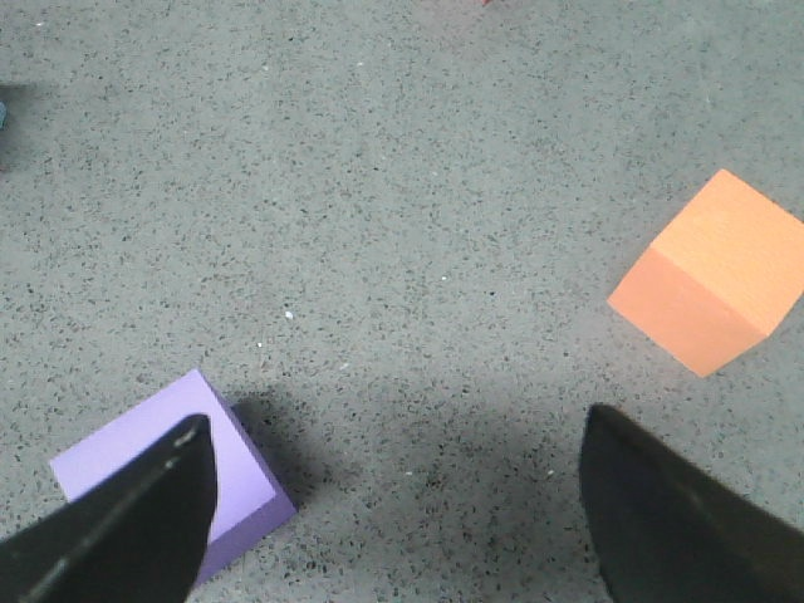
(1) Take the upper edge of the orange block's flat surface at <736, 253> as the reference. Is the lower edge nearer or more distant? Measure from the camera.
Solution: Nearer
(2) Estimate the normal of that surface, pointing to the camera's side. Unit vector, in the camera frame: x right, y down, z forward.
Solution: [0.02, -0.40, -0.92]
